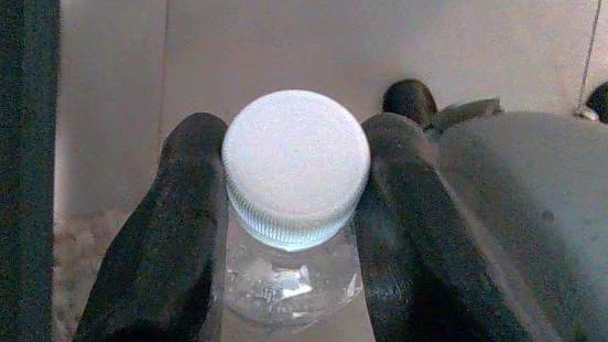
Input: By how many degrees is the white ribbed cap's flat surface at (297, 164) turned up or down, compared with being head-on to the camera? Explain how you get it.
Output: Normal (right, down, forward): x=0.06, y=-0.39, z=-0.92
Result: Up by 24 degrees.
